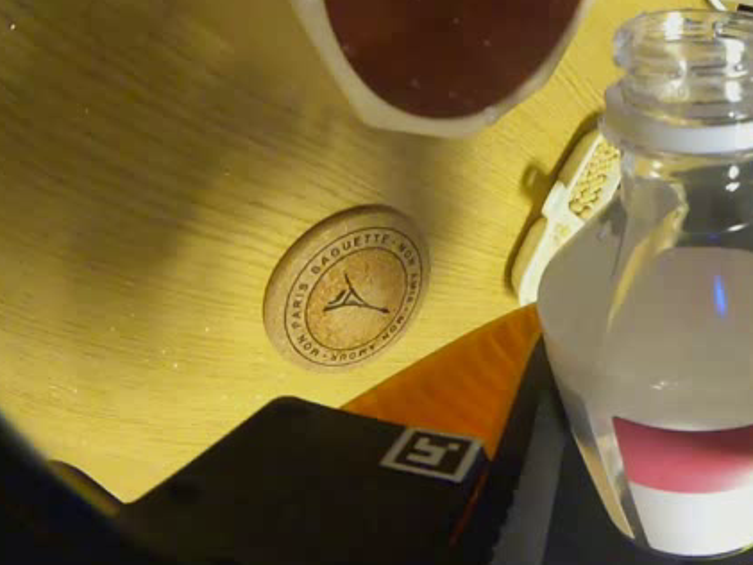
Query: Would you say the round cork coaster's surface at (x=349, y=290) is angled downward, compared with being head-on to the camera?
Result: Yes.
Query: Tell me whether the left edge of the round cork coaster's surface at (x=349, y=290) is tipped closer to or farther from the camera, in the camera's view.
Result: Closer.
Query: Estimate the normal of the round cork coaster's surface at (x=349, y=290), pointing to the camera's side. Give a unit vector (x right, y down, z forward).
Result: x=0.67, y=0.39, z=-0.63
